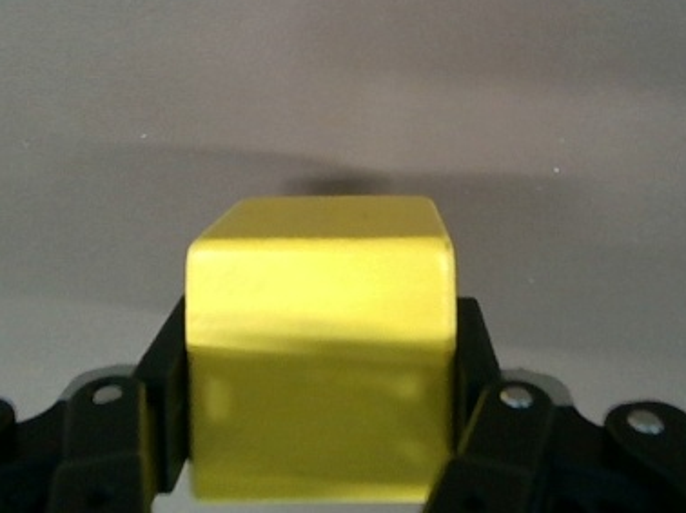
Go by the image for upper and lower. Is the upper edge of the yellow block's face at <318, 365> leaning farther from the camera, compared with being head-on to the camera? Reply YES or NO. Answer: NO
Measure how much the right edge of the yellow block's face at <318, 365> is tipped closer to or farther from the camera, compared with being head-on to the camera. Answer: 4° closer
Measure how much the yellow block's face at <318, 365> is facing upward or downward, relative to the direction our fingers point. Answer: 10° up
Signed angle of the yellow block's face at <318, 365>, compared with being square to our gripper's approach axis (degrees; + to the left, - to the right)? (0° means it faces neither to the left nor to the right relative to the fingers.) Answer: -1
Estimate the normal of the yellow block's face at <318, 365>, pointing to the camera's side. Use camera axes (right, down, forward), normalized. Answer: (-0.03, 0.19, -0.98)
